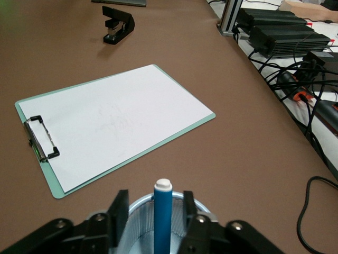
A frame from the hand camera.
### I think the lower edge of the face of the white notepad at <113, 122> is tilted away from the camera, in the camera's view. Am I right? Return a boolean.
false

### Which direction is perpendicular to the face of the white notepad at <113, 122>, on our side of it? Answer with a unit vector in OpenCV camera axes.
(0.13, -0.69, -0.71)

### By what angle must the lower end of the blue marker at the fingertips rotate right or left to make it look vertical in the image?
turn it right by 1°

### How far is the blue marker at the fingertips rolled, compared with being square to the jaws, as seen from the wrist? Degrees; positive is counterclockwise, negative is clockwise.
-2

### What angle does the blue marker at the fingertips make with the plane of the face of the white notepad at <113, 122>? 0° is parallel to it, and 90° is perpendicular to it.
47°

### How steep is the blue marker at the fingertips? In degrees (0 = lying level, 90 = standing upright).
47°

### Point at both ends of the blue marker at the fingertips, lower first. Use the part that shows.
<162, 253> and <163, 179>

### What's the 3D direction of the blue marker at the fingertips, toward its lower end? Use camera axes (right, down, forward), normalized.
(-0.01, 1.00, 0.06)

